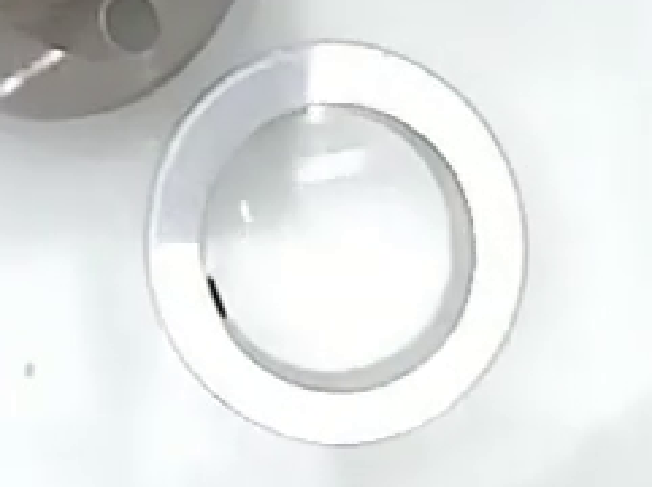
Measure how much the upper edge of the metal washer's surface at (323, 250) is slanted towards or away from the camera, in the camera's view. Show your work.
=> Normal (right, down, forward): [0.04, 0.03, -1.00]
Result: Towards by 2 deg
